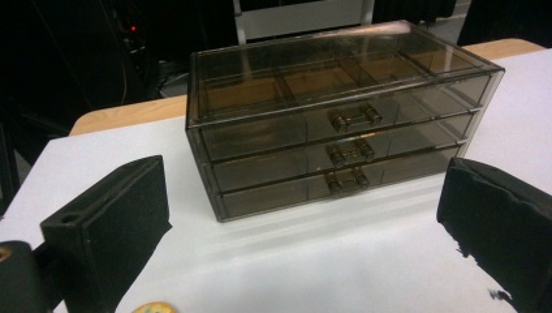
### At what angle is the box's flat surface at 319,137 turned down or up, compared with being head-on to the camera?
37 degrees down

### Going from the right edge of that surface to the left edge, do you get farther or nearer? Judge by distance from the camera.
nearer

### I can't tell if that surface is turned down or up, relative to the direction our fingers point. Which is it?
down

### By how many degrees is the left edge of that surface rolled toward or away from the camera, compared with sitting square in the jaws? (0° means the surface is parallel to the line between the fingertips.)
12 degrees toward the camera

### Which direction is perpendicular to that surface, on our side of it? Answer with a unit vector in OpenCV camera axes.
(0.21, 0.62, -0.76)

